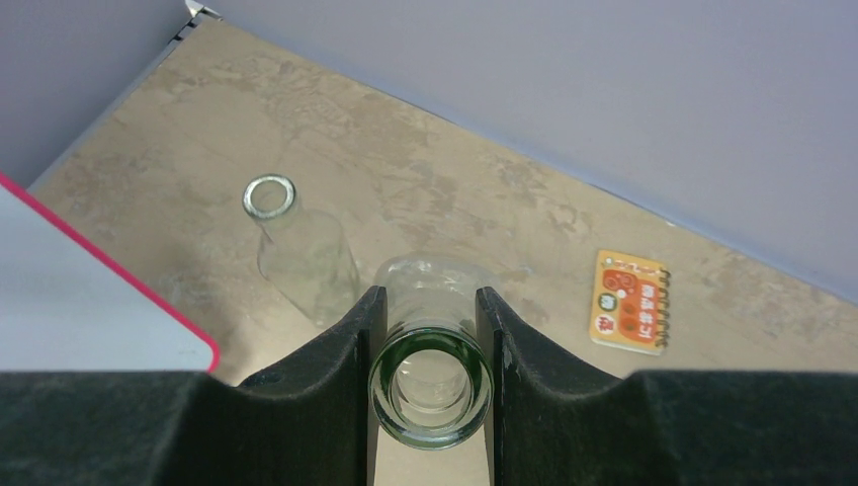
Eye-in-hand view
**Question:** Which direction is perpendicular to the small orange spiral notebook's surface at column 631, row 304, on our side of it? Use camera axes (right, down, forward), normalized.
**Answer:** x=-0.02, y=-0.37, z=-0.93

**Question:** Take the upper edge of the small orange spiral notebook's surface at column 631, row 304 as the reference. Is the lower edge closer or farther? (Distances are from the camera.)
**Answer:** closer

